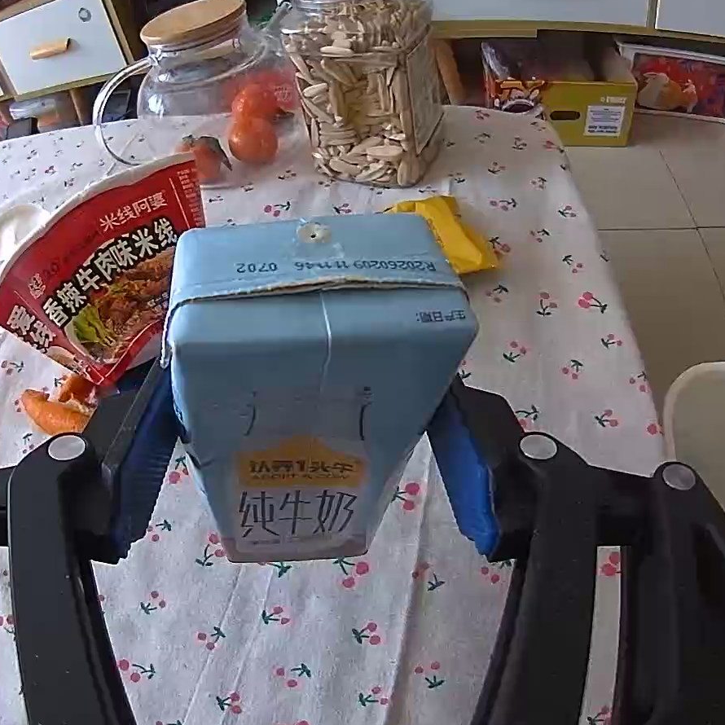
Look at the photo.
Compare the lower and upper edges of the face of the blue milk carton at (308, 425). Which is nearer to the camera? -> the upper edge
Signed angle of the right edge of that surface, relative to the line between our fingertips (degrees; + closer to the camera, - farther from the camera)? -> -3
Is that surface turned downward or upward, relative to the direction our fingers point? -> downward
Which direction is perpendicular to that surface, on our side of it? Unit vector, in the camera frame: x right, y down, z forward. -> (0.15, 0.73, -0.67)
